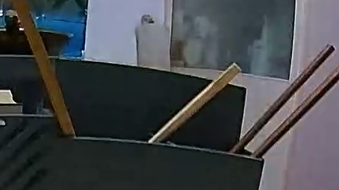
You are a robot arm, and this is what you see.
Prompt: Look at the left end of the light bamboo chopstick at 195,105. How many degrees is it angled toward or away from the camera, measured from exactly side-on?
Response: toward the camera by 4 deg

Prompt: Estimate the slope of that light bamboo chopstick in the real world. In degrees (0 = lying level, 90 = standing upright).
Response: 52 deg

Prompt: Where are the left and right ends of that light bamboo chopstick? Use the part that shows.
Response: 151,145 and 239,66

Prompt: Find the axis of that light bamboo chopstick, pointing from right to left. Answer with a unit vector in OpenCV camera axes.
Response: [-0.71, 0.70, -0.05]

